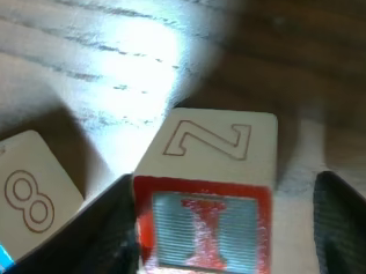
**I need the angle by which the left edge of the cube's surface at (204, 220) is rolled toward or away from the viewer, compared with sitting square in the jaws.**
Away from the viewer by 8 deg.

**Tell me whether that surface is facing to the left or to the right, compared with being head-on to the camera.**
To the left.

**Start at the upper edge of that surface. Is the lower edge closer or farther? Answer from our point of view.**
Farther.

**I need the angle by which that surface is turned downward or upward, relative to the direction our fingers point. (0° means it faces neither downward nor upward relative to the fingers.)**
Upward by 9 deg.

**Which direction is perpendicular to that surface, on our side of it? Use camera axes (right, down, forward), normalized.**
[-0.25, 0.44, -0.86]

